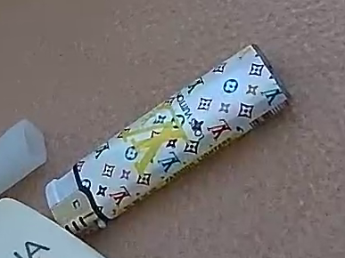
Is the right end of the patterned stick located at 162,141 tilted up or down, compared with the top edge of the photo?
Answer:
Up
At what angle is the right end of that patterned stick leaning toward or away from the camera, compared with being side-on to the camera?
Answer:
15° toward
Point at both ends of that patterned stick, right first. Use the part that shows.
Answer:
273,67 and 53,218
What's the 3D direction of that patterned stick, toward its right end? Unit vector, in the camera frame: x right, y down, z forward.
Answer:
(0.80, -0.56, -0.22)
